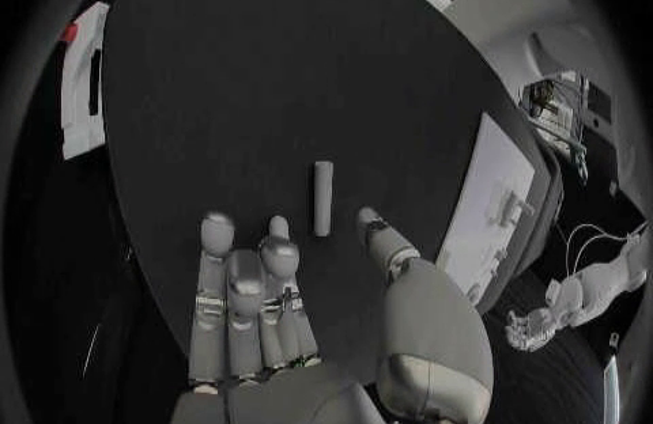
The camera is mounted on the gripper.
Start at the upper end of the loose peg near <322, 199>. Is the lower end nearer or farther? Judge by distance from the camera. Farther
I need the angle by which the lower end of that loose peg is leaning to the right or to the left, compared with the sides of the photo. 1° left
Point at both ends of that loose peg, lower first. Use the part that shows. <321, 237> and <323, 160>
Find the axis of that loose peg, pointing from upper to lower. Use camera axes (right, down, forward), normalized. x=-0.04, y=0.93, z=0.37
